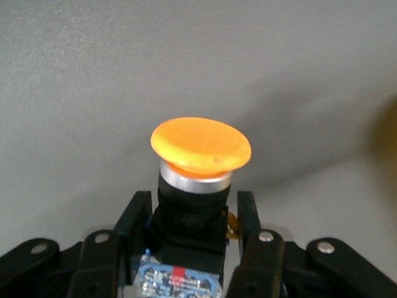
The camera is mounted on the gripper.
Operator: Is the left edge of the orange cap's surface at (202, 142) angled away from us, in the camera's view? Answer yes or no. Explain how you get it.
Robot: Normal (right, down, forward): (0.14, -0.82, -0.56)
Result: no
